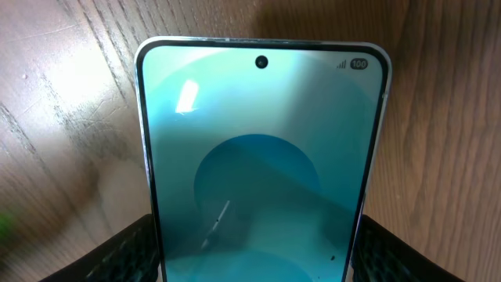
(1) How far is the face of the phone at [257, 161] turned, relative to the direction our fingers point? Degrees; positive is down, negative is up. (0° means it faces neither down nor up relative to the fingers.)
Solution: -8
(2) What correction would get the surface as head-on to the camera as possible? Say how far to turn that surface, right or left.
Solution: Turn it 1 degree right
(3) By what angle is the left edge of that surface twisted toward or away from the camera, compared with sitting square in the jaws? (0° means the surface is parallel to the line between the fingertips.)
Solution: 1 degree away
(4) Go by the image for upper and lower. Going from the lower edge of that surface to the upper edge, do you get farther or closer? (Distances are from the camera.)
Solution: Closer
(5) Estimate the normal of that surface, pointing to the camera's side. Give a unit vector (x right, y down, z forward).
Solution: x=-0.04, y=0.31, z=-0.95
